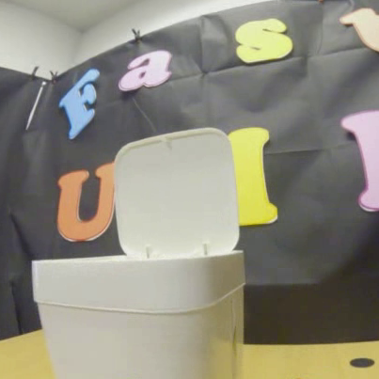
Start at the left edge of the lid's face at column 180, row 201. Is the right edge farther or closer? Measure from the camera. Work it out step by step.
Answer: Normal (right, down, forward): [-0.40, -0.17, -0.90]
Result: Closer.
